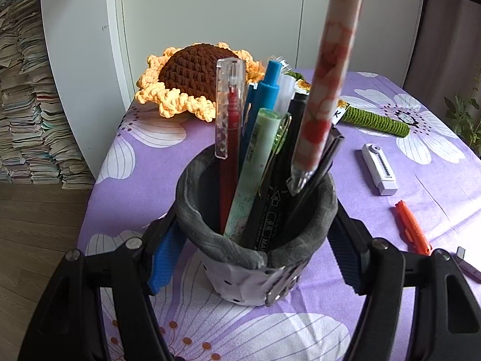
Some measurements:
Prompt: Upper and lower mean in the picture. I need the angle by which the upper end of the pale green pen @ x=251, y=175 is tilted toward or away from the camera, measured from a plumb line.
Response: Away from the camera by 19°.

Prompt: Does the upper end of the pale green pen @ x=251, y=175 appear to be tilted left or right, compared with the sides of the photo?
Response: Right.

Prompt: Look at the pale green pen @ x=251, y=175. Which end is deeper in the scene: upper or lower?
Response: The lower end.

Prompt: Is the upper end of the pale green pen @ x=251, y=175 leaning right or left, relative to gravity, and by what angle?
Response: Right by 15°.

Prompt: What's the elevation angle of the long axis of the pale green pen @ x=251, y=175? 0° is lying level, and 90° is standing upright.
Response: 67°.

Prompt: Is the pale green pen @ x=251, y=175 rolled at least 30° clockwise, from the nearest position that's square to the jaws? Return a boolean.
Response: False

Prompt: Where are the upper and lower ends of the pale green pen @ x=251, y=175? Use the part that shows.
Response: x=272, y=110 and x=230, y=240

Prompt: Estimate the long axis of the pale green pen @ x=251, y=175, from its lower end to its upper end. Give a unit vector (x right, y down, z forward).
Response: x=0.26, y=-0.85, z=-0.47

